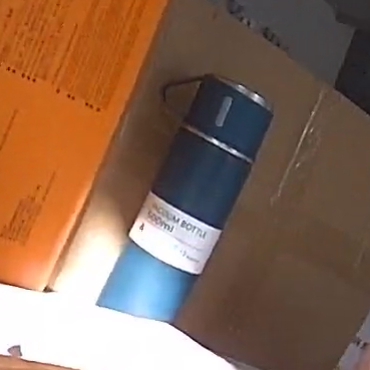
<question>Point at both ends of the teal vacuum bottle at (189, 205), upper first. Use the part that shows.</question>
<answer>(239, 84) and (133, 323)</answer>
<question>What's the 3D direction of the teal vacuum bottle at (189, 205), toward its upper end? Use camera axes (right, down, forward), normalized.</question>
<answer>x=0.42, y=-0.90, z=-0.07</answer>
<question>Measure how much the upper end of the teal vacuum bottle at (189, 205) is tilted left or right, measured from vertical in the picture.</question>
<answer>24 deg right</answer>
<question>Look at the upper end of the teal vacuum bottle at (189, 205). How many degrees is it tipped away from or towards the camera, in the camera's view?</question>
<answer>5 deg towards the camera</answer>
